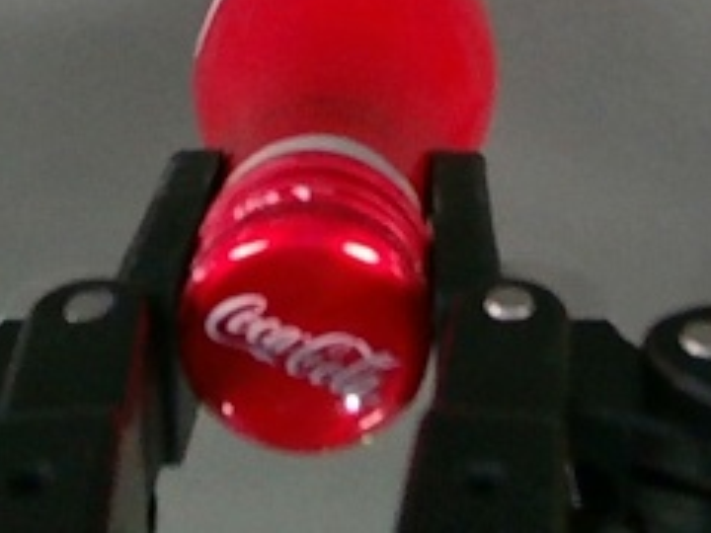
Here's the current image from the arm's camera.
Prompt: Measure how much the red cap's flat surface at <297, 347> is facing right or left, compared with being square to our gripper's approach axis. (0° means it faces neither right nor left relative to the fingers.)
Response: Right by 3 degrees.

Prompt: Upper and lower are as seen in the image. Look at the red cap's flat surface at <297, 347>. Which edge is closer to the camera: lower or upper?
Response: Upper.

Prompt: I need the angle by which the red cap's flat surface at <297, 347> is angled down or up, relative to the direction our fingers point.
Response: Down by 4 degrees.

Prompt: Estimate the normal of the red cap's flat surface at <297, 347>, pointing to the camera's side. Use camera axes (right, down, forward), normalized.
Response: [0.02, 0.54, -0.84]

